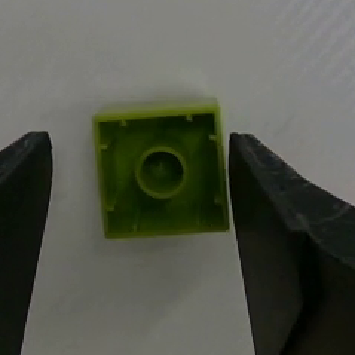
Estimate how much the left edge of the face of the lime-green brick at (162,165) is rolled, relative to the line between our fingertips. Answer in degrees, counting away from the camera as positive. 5
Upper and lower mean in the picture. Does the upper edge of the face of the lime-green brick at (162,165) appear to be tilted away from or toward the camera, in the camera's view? Toward the camera
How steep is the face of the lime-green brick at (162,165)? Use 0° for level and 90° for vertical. 2 degrees
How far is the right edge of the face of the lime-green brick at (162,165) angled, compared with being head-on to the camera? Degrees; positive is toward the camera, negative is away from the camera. 5
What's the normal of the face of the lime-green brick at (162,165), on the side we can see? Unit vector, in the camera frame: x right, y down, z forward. (-0.07, 0.26, -0.96)
